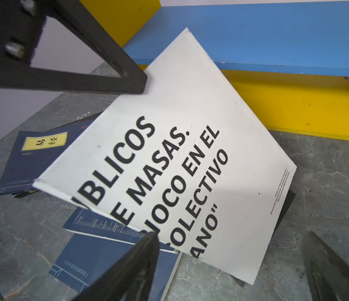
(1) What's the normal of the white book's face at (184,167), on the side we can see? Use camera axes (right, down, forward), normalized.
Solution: (0.32, -0.02, -0.95)
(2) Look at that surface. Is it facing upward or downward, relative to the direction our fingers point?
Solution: Upward
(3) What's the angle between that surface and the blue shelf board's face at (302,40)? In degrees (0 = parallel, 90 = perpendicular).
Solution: 51°
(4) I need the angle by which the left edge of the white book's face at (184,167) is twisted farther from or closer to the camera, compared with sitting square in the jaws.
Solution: 36° closer to the camera
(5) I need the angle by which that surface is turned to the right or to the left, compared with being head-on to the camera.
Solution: 22° to the right
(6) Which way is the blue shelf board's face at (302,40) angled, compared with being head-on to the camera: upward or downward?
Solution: Upward
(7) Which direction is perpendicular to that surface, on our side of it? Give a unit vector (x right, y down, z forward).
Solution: (-0.36, -0.52, -0.77)
